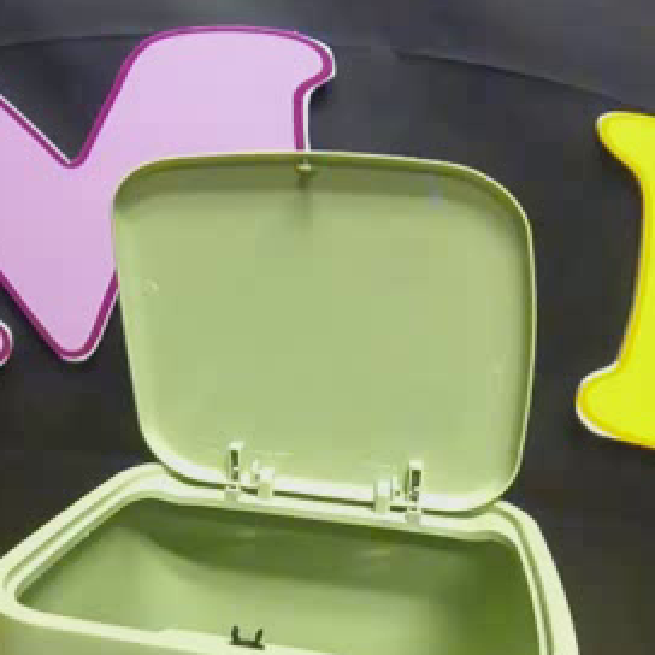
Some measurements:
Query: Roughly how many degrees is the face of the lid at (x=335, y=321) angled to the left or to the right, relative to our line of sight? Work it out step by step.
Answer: Normal (right, down, forward): (-0.16, 0.09, -0.98)
Result: left by 9 degrees
